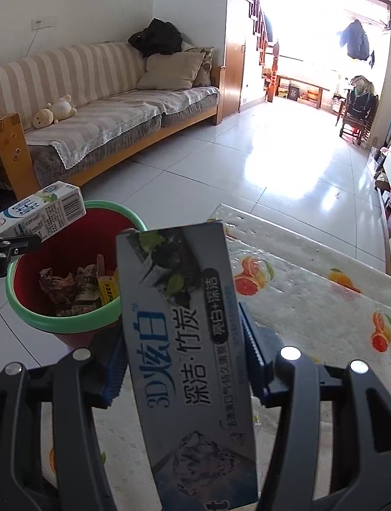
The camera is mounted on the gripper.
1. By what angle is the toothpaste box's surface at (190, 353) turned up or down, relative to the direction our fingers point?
38° up
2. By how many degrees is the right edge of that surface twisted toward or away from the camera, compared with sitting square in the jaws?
0°
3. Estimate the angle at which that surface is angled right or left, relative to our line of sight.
1° right
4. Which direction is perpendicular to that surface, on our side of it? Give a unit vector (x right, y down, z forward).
(0.03, -0.35, -0.94)
